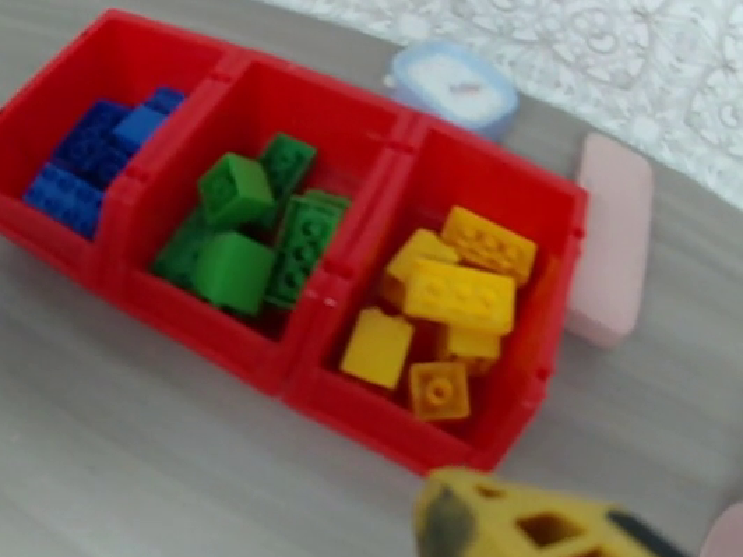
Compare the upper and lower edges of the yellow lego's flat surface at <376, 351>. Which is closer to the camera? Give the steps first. Normal (right, down, forward): x=0.19, y=-0.43, z=-0.88
Result: The lower edge
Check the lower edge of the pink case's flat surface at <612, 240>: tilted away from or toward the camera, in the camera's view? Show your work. Normal (right, down, forward): x=0.12, y=-0.46, z=-0.88
Result: Toward the camera
